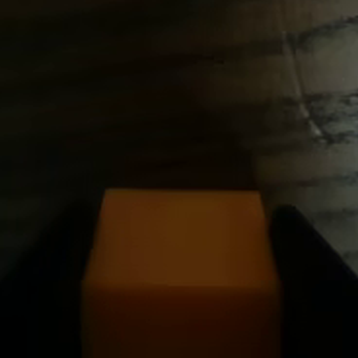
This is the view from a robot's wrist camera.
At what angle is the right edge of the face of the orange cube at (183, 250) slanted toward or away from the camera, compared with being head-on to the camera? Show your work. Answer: Normal (right, down, forward): [0.01, -0.86, -0.51]
Result: 1° away
